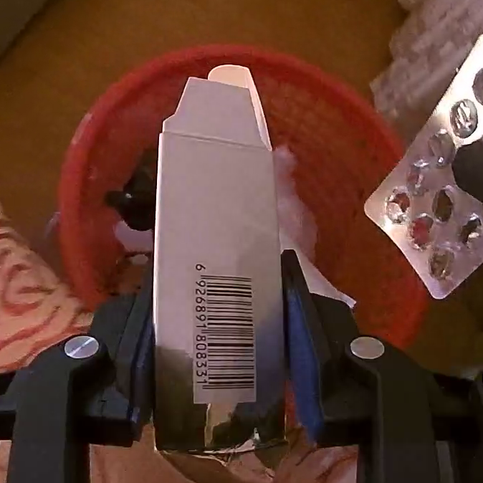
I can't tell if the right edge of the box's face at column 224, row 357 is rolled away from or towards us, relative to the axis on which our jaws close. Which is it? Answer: away from us
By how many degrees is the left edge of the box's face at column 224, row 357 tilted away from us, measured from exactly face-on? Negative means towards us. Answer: -18
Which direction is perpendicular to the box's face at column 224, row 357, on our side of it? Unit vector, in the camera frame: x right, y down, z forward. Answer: (0.34, -0.23, -0.91)
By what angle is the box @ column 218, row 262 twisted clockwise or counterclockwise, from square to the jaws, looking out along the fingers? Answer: 2 deg counterclockwise
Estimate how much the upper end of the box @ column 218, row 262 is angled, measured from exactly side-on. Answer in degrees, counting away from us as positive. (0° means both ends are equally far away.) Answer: 17
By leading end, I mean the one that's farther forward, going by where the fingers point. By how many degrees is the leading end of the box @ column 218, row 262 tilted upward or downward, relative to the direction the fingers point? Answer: 47 deg upward
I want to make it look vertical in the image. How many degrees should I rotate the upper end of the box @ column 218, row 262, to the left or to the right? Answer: turn it 1 deg to the right
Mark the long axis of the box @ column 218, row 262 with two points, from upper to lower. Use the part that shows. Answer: column 214, row 67 and column 223, row 454
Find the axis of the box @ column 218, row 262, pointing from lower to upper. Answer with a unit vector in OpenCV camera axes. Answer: (-0.04, -0.96, 0.29)
